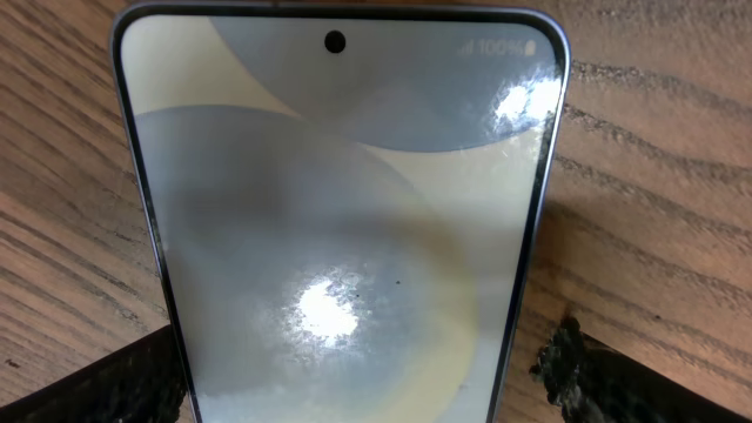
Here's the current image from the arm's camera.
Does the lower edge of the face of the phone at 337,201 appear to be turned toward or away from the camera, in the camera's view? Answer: Away from the camera
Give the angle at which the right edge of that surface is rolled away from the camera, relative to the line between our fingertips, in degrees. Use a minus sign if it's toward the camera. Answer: -1
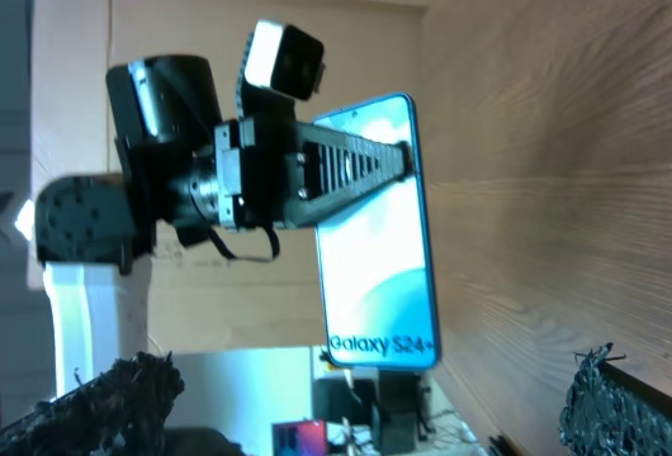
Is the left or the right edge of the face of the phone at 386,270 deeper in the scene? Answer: The left edge
